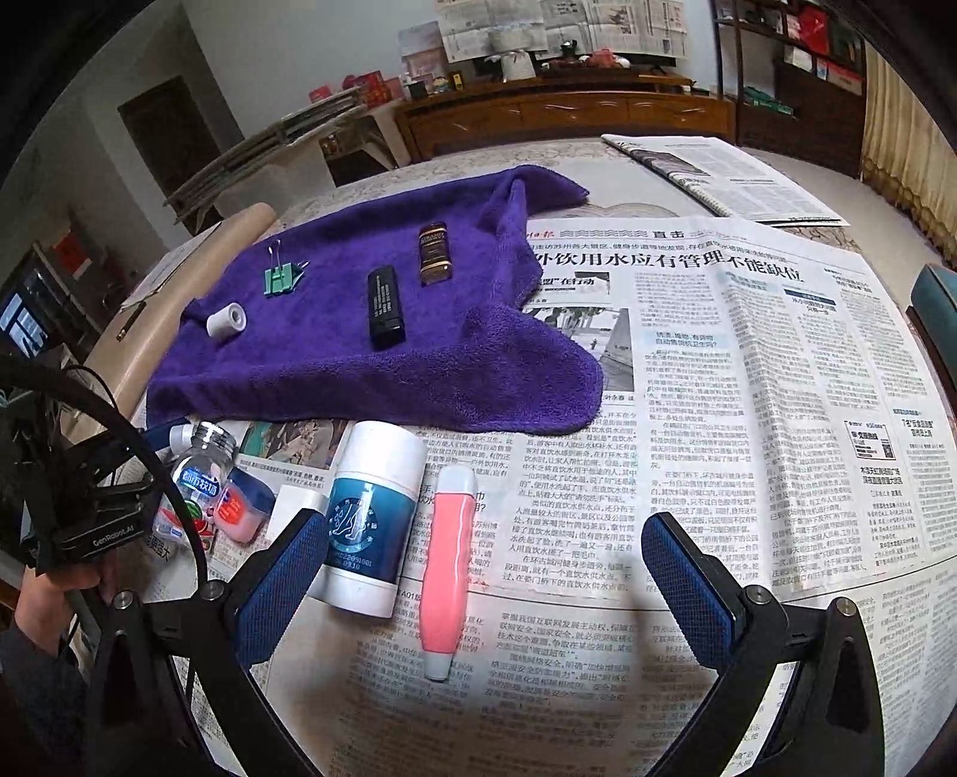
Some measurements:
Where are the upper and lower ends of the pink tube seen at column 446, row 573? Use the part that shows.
column 458, row 464 and column 435, row 680
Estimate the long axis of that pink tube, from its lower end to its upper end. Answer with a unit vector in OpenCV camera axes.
[0.09, -0.83, 0.55]
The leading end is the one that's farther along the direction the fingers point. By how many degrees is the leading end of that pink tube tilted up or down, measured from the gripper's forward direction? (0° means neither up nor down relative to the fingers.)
45° up
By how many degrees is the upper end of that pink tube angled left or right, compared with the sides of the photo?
6° right
